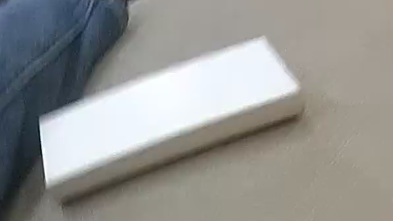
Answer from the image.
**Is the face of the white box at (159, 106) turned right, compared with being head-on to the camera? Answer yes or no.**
no

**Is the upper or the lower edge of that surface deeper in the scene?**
the upper edge

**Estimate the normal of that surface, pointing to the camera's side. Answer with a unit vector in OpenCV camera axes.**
[-0.17, -0.72, -0.67]

